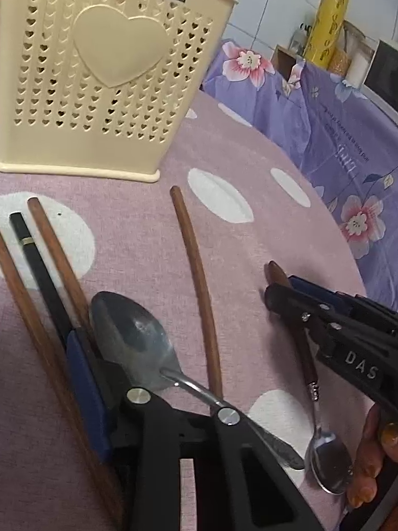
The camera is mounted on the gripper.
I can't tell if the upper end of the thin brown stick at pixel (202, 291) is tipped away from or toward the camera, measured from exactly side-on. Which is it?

away

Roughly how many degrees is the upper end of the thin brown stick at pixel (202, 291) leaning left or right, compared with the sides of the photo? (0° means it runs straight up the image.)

left by 11°

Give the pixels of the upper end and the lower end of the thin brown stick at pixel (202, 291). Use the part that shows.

(173, 186) and (216, 399)

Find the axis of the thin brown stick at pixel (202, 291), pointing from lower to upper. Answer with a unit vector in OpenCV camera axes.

(-0.21, -0.79, 0.57)

